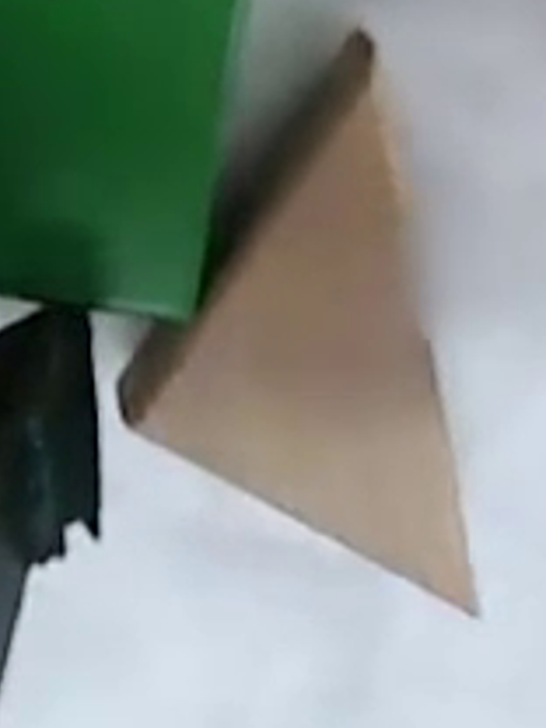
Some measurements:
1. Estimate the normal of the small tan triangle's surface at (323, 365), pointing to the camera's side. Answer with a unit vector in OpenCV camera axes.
(0.24, 0.44, -0.87)
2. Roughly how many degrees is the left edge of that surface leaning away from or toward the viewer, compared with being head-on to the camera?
toward by 17 degrees
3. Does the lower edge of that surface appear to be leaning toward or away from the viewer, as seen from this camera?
away
